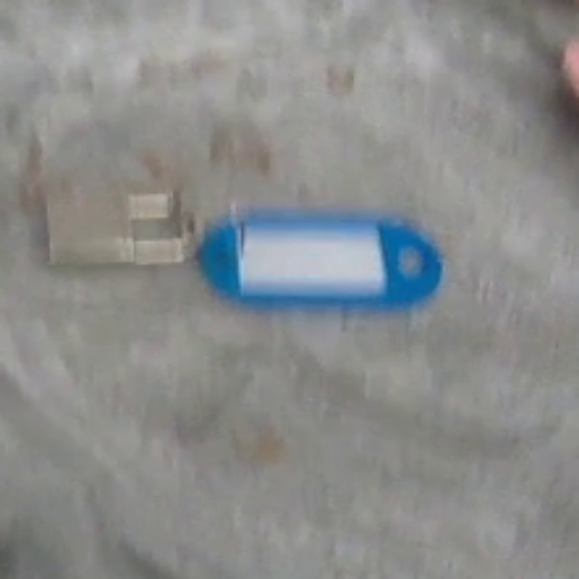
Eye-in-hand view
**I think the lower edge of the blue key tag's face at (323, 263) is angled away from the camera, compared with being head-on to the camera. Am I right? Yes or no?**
no

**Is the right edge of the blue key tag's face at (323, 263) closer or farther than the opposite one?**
farther

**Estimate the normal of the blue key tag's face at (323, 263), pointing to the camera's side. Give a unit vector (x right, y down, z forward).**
(0.16, -0.54, -0.83)

